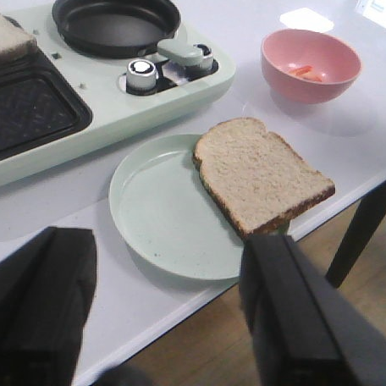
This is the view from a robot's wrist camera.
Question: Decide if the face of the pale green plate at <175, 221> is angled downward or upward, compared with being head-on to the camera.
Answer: up

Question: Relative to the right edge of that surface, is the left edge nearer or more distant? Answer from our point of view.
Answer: nearer

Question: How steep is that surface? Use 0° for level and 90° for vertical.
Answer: 3°

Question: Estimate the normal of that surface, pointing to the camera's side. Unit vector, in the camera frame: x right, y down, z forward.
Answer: x=0.17, y=-0.65, z=-0.74

